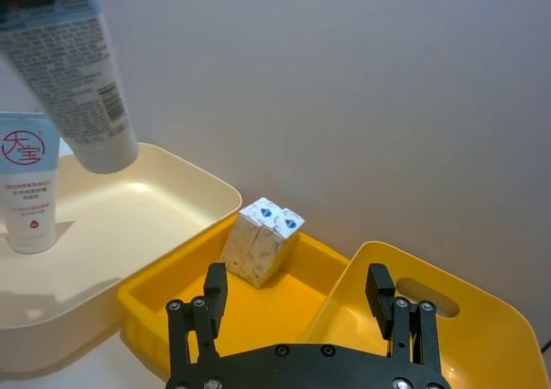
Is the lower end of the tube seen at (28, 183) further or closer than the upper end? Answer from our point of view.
Further.

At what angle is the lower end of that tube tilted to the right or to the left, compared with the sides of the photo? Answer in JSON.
{"direction": "right", "degrees": 1}

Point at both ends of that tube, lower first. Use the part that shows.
(30, 253) and (27, 112)

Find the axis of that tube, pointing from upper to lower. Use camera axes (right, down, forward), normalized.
[-0.25, 0.91, 0.34]

